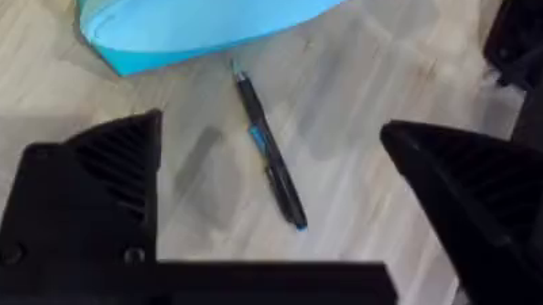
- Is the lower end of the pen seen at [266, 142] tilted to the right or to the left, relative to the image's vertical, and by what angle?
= 21° to the right
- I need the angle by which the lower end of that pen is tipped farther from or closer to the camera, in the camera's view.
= 7° farther from the camera
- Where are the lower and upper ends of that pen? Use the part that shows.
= [300, 230] and [234, 60]
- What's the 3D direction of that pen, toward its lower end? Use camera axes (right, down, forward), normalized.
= [0.35, 0.93, 0.13]
